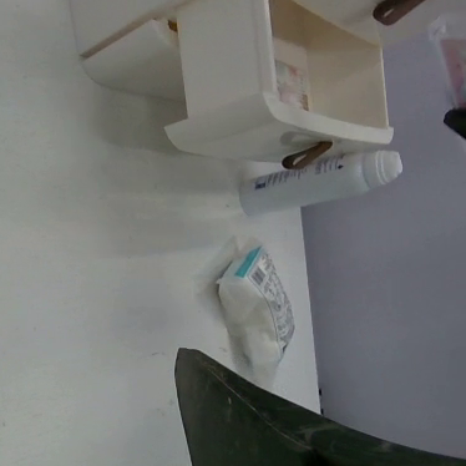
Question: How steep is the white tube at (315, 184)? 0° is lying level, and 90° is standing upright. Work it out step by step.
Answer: Ends: right (401, 163); left (240, 201)
Axis, left to right (right, down, forward): (0.86, -0.14, -0.50)
Up: (0.86, -0.14, -0.49)
Result: 89°

